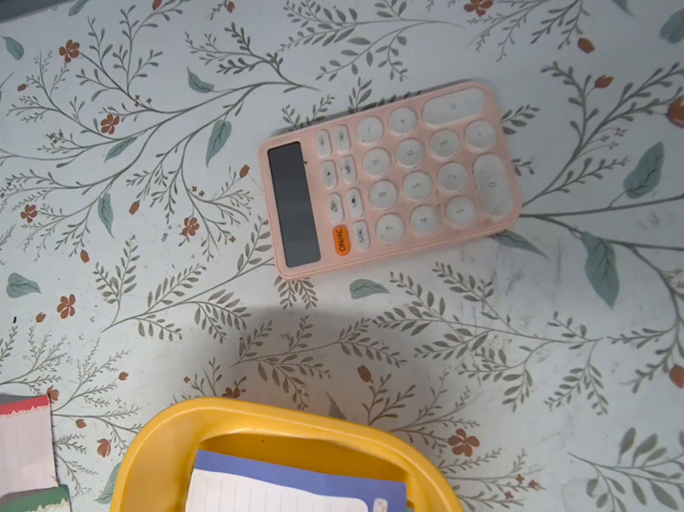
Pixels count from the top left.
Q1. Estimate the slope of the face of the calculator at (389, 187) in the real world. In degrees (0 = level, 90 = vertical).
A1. 3 degrees

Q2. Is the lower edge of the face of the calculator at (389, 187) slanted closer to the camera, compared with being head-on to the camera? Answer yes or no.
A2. yes

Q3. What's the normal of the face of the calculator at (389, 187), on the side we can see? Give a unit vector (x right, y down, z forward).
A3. (-0.05, -0.33, -0.94)

